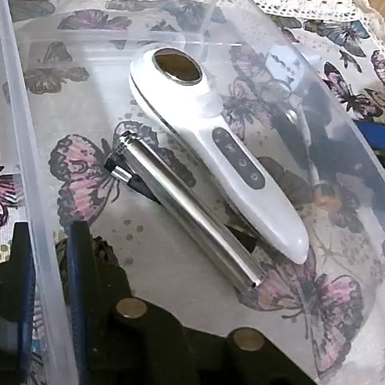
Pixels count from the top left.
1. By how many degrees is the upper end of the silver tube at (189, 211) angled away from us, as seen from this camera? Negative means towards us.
4
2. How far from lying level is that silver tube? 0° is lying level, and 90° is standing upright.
2 deg
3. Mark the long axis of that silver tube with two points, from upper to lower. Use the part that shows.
(121, 136) and (255, 287)
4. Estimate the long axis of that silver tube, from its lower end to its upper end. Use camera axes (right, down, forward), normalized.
(-0.68, -0.73, 0.10)
